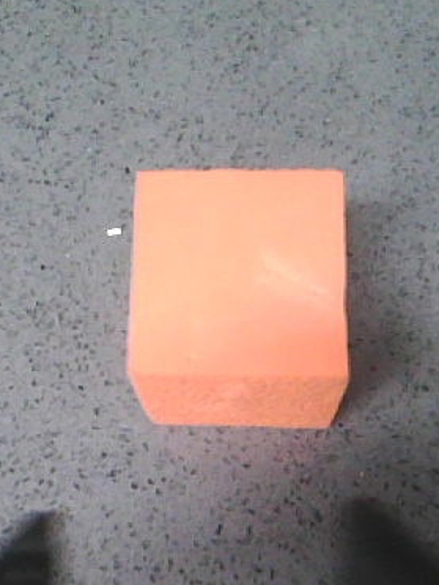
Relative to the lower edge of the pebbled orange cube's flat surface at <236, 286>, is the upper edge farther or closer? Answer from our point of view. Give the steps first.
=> Normal (right, down, forward): (-0.03, -0.41, -0.91)
Result: Farther.
